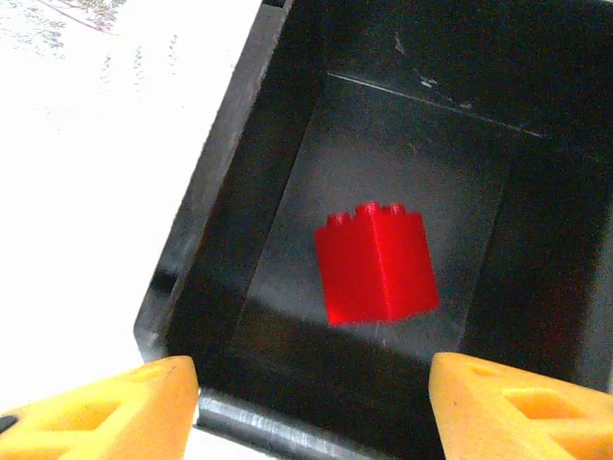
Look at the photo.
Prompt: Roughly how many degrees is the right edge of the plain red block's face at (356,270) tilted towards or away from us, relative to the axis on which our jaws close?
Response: Towards us by 52 deg.

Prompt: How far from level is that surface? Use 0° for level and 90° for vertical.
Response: 49 deg.

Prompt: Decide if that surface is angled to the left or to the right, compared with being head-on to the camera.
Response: To the left.

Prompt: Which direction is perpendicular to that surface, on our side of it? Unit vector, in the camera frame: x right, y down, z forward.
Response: x=-0.79, y=0.06, z=-0.61

